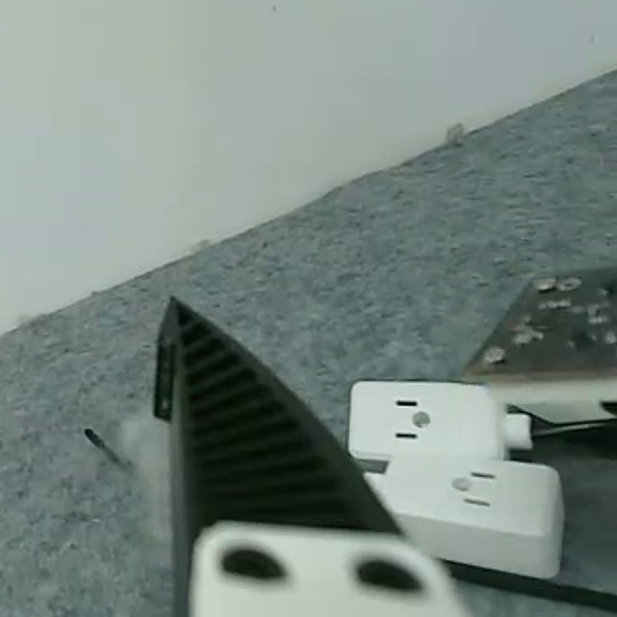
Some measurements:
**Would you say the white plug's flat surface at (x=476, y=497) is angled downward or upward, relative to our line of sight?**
upward

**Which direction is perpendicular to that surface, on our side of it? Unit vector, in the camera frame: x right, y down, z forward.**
x=-0.23, y=-0.78, z=-0.58

